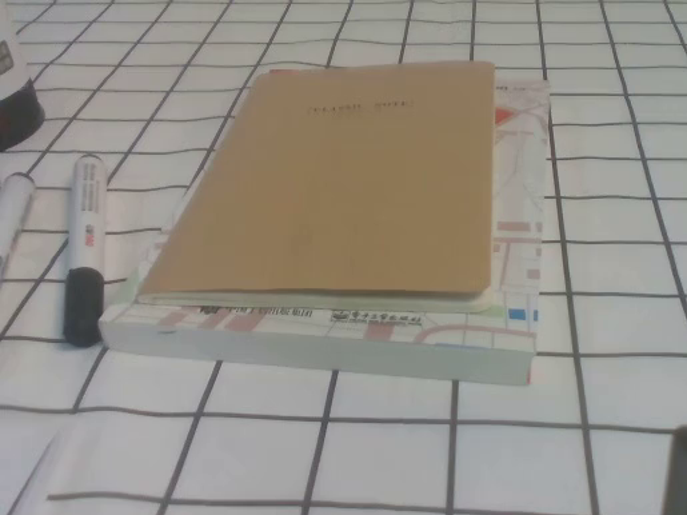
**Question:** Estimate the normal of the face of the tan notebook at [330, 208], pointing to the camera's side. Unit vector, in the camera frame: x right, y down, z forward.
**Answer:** (-0.11, -0.80, -0.59)

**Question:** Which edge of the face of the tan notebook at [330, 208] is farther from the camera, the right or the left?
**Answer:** Left

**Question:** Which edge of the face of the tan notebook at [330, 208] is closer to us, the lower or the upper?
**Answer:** Lower

